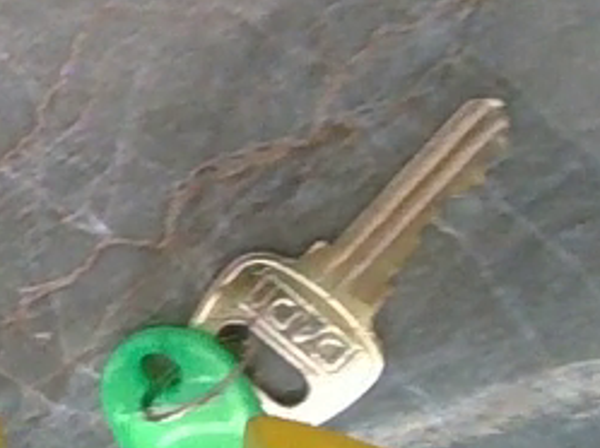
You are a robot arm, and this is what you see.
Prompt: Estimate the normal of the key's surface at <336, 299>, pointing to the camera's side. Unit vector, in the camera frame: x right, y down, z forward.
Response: [-0.10, 0.24, -0.97]

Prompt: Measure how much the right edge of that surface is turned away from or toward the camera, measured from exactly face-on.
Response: 4° toward.

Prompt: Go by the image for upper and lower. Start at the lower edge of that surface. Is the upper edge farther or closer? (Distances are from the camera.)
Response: Closer.

